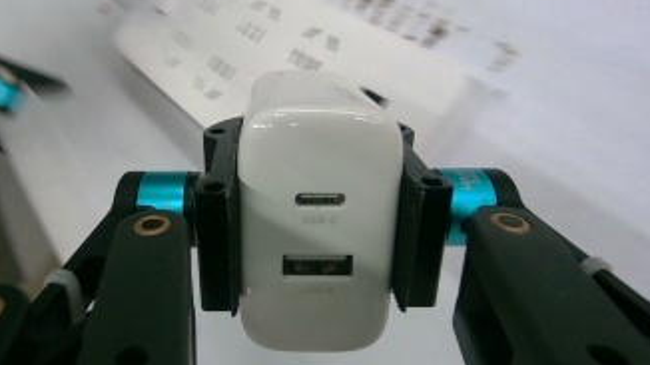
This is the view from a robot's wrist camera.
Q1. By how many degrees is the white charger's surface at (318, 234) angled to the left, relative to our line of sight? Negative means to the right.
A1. -7

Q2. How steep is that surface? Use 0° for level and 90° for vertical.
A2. 45°.

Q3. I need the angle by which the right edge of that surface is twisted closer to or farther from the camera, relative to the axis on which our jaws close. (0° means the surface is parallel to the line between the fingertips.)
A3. Closer by 1°.

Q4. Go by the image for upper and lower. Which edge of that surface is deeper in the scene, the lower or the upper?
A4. Lower.

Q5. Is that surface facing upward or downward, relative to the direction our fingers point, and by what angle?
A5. Up by 4°.

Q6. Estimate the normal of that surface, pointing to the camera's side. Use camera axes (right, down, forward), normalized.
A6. x=0.13, y=0.36, z=-0.93

